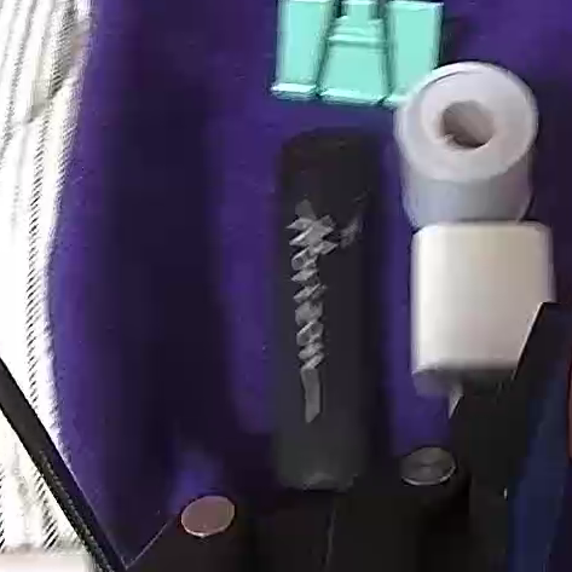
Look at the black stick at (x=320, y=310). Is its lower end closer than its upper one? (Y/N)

Y

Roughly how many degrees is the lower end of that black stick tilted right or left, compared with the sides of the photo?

Left by 1 degree.

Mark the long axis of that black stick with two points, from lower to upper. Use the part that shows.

(x=325, y=491) and (x=330, y=129)

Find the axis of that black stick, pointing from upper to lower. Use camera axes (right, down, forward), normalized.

[-0.06, 0.94, -0.33]

